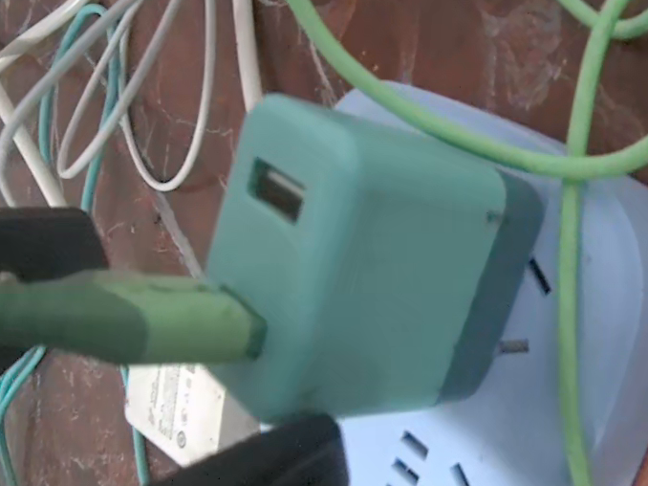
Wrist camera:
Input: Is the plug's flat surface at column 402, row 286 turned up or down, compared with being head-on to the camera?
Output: down
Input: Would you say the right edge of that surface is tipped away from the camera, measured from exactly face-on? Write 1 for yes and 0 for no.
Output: 1
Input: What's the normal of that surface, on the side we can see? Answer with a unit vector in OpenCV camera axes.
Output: (0.52, 0.38, -0.76)
